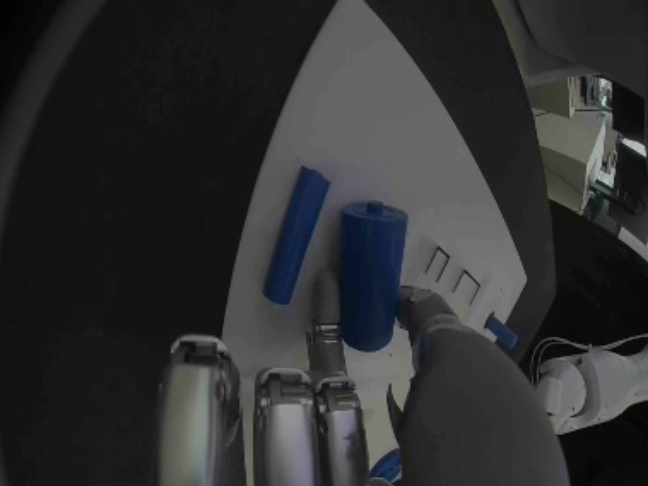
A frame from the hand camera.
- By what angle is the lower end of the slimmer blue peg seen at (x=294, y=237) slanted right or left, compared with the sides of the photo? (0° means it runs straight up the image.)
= left by 19°
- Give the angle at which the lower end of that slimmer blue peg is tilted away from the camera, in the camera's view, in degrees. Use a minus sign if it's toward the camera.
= 8
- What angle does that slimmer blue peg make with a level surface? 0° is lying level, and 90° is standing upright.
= 0°
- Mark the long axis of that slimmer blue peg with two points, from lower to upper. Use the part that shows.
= (x=273, y=303) and (x=319, y=172)
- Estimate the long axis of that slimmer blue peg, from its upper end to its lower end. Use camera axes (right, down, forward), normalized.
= [-0.43, 0.90, 0.10]
